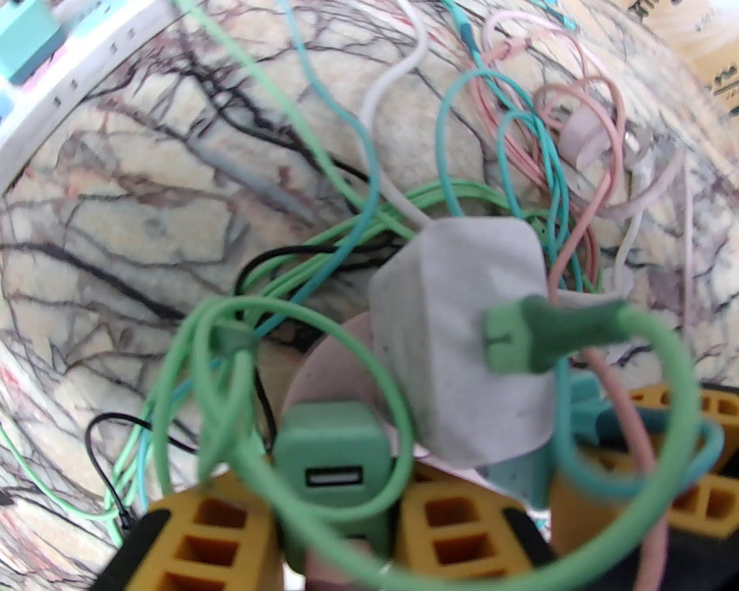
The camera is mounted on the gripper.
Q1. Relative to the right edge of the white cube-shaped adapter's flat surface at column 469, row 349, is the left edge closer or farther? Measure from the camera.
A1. closer

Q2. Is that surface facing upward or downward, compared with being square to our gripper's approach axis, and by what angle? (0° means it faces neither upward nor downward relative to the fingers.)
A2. 36° upward

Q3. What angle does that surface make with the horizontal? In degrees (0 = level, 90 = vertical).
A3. 2°

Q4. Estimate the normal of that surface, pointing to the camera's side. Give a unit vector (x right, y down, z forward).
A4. x=0.15, y=-0.13, z=-0.98

